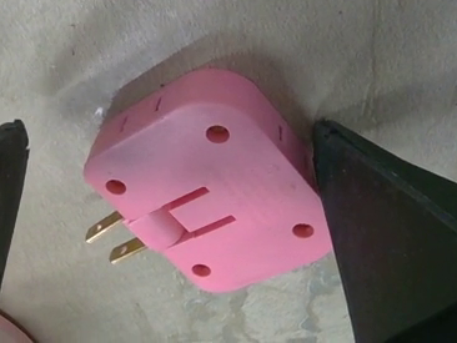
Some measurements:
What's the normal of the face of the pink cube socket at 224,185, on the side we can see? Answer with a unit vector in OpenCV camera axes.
[-0.05, 0.69, -0.72]
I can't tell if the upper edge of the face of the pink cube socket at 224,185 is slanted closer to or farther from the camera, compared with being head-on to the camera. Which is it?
closer to the camera
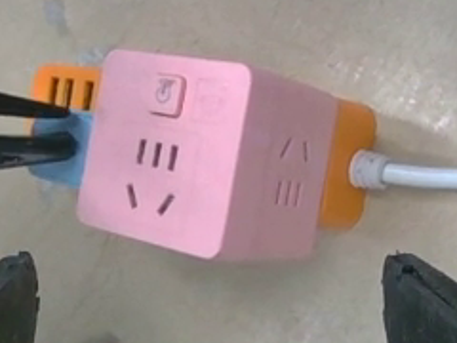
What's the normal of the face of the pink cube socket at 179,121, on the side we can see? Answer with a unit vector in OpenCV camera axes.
[-0.53, -0.08, -0.84]
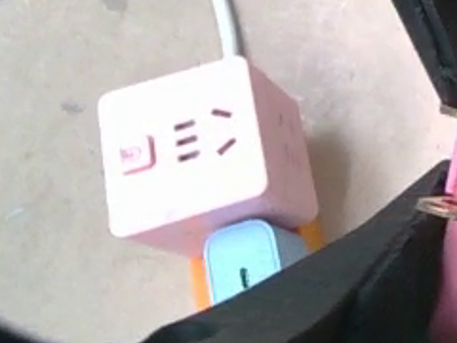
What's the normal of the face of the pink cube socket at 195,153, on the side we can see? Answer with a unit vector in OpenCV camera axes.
[-0.38, -0.22, -0.90]
